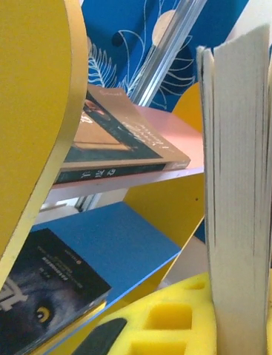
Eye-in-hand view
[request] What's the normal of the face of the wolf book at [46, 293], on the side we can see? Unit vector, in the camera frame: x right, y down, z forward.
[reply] [0.46, -0.79, -0.41]
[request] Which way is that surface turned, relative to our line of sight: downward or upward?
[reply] Up.
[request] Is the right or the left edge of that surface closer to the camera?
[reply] Left.
